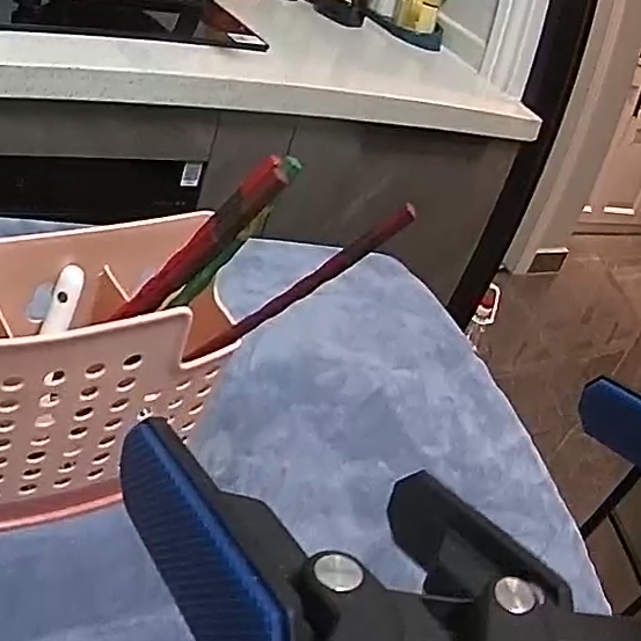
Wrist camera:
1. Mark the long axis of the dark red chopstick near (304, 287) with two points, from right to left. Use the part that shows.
(414, 208) and (188, 361)
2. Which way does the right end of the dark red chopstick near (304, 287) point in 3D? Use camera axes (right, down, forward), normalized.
(0.81, -0.46, -0.36)
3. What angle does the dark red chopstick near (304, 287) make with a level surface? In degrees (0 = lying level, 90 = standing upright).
57°
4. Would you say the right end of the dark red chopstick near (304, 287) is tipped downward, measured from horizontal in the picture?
no
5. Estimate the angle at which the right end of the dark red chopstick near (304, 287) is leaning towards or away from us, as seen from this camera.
towards by 22°
